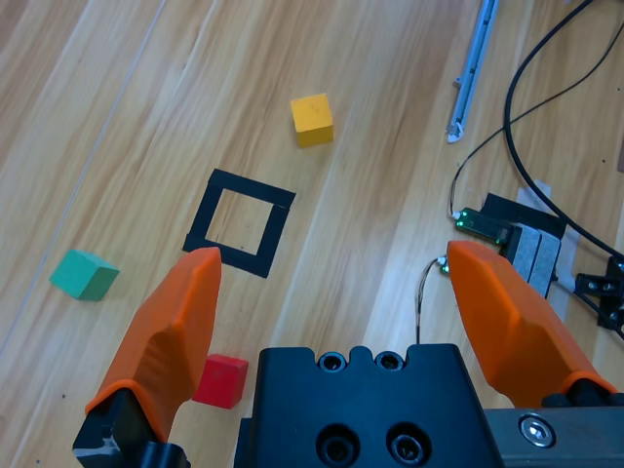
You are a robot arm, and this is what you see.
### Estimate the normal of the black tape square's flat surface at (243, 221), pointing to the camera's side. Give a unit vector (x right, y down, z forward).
x=-0.06, y=-0.21, z=-0.98

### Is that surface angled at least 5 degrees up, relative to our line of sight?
Yep.

